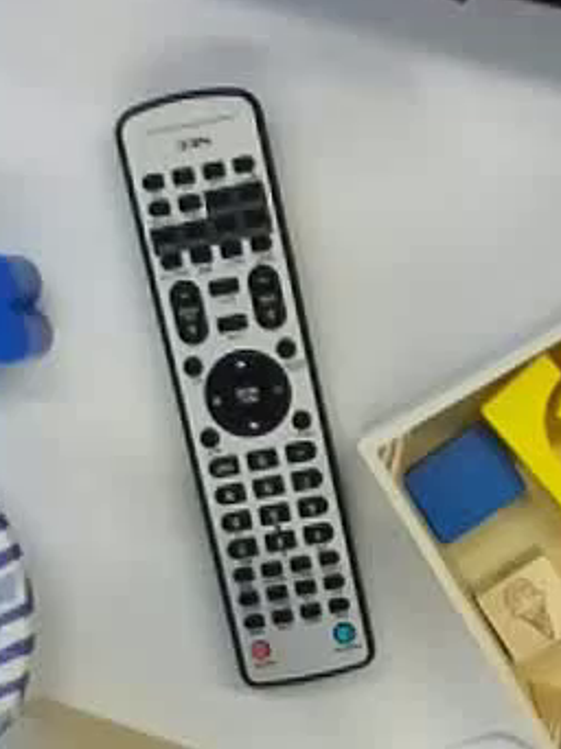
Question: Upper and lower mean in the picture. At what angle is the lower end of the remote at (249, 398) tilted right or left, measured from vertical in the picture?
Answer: 12 degrees right

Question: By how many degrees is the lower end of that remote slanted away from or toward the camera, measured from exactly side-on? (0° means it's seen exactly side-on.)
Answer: 3 degrees away from the camera

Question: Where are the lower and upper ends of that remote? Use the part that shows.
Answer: (309, 680) and (184, 93)

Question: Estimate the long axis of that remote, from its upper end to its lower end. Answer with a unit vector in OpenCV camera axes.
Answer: (0.20, 0.98, 0.04)

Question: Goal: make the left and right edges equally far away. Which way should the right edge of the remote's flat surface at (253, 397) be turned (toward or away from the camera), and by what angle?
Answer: turn it 5 degrees away from the camera

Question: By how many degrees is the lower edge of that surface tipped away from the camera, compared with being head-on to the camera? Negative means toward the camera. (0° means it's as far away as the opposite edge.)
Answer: 4

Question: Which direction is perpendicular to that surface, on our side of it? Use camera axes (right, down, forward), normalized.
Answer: (-0.07, 0.05, -1.00)

